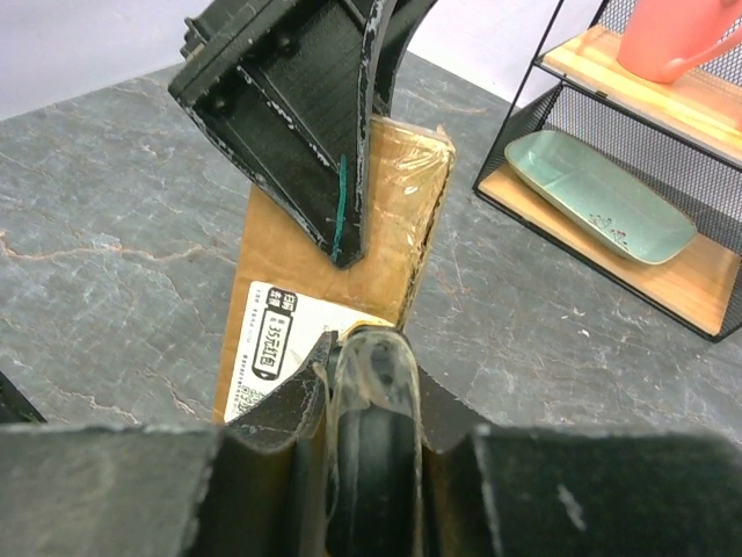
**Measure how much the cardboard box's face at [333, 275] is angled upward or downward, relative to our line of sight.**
19° down

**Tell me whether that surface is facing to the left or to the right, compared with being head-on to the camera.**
left

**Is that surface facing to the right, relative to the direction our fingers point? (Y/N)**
N

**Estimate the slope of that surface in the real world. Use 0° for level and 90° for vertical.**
61°

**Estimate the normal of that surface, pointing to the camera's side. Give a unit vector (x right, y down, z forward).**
[-0.12, 0.32, -0.94]

